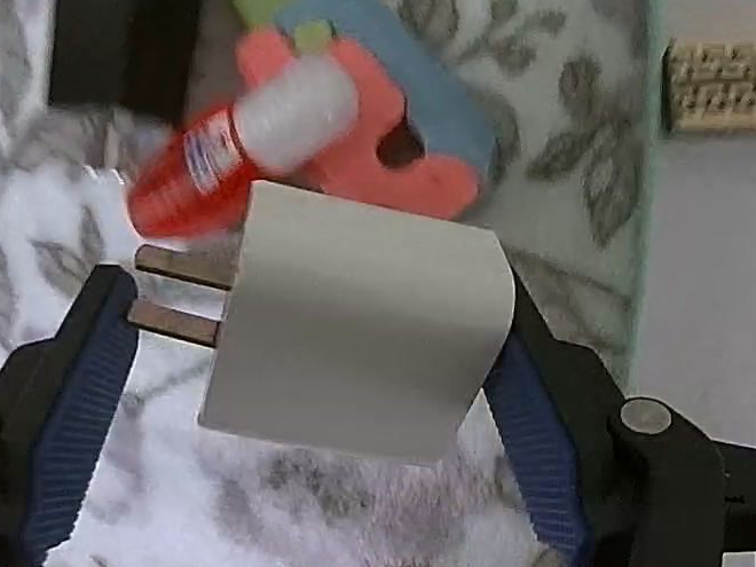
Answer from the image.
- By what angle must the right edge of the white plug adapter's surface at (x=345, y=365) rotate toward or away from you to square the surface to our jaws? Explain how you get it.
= Normal (right, down, forward): x=0.00, y=0.60, z=-0.80
Line between the fingertips: x=0.99, y=-0.01, z=0.12
Result: turn it 6 degrees away from me
